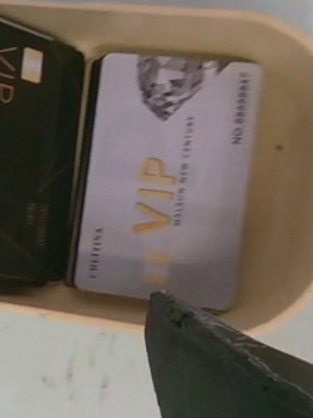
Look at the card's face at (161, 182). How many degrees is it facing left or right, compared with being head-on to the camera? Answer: 6 deg right
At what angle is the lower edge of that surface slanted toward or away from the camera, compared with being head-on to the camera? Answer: 4 deg toward the camera
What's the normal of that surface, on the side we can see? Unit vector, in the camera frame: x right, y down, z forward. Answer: x=0.09, y=-0.04, z=-1.00
